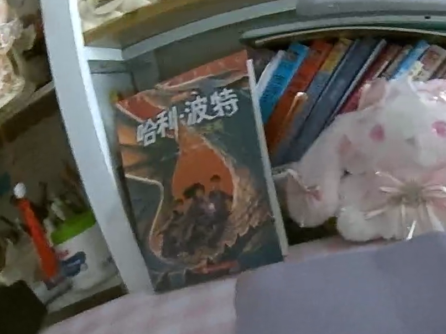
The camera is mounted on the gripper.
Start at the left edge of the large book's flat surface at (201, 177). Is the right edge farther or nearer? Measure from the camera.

nearer

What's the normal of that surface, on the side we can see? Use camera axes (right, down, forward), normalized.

x=-0.39, y=0.01, z=-0.92

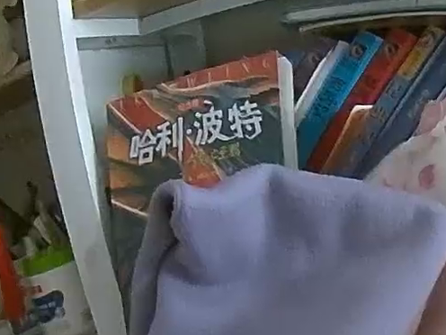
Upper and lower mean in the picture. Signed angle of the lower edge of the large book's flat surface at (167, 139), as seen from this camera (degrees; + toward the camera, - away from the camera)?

8

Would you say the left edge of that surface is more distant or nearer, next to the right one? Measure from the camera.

more distant

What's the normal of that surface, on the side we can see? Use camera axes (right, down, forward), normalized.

x=-0.52, y=-0.08, z=-0.85

